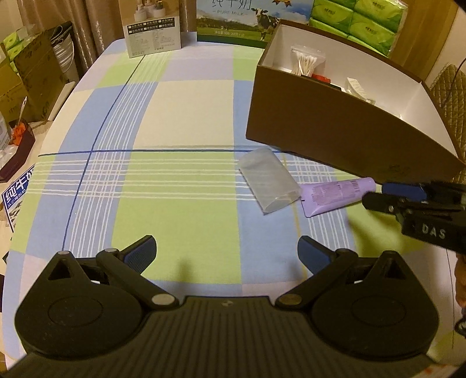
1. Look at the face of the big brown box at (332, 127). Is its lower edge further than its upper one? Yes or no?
Yes.
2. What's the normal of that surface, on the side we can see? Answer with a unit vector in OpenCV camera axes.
(-0.30, 0.83, -0.47)
